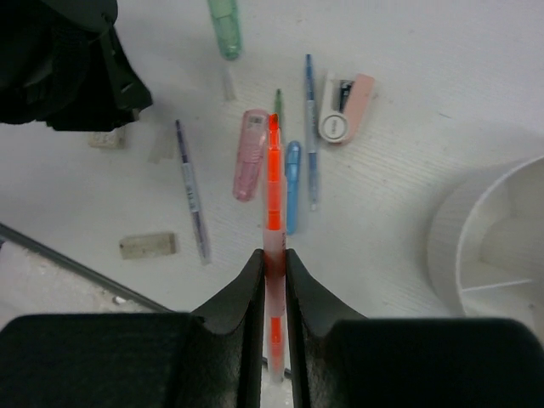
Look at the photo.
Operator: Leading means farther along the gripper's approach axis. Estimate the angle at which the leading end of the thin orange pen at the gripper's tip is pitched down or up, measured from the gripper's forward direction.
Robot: up by 59°
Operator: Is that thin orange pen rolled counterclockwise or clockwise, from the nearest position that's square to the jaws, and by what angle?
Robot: 0°
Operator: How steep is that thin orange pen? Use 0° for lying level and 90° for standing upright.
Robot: 19°
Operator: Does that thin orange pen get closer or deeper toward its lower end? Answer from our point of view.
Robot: deeper
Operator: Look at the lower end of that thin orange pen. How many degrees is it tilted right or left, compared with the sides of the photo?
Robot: 0°
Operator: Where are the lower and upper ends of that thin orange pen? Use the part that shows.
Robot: <275, 381> and <274, 114>
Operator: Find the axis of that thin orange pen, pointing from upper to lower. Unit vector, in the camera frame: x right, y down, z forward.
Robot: x=0.01, y=0.95, z=0.32
